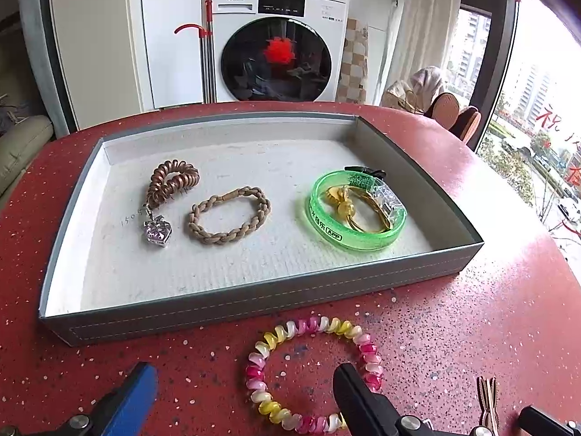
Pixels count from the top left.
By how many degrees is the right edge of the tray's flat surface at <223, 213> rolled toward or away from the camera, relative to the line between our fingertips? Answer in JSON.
{"direction": "none", "degrees": 0}
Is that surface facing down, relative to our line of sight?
no
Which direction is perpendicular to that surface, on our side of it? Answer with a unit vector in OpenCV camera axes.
[0.13, -0.75, -0.65]
